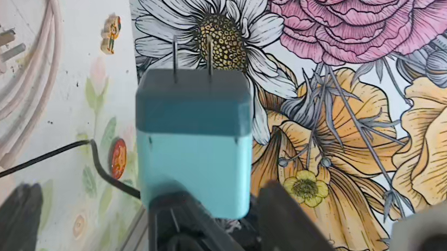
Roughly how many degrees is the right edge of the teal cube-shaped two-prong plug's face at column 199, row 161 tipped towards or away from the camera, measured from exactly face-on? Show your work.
Normal (right, down, forward): (0.08, 0.54, -0.84)
Result: 2° away from the camera
